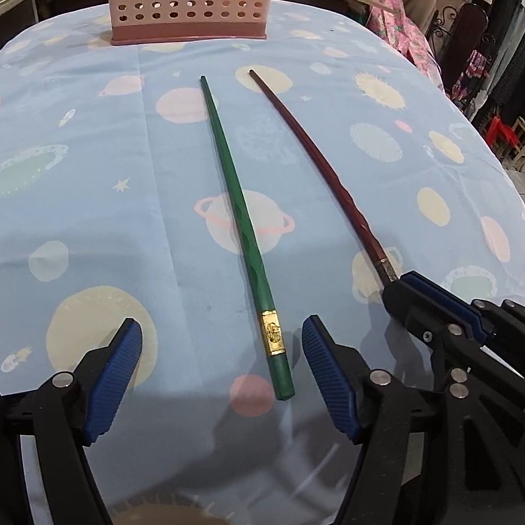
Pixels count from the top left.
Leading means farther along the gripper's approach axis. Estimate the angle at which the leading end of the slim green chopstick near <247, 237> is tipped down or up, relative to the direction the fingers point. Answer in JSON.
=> {"direction": "up", "degrees": 45}
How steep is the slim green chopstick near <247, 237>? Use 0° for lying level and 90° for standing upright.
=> 1 degree
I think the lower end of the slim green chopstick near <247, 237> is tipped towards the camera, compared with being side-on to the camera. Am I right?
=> yep
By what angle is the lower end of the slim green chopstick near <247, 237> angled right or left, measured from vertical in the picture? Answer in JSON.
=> {"direction": "right", "degrees": 15}
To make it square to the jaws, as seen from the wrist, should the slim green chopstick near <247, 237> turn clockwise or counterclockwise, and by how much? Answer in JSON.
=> {"turn": "clockwise", "degrees": 14}
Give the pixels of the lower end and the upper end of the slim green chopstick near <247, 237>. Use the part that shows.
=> <286, 399> and <201, 76>
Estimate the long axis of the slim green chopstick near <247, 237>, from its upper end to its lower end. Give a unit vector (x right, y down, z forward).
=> [0.24, 0.89, -0.39]
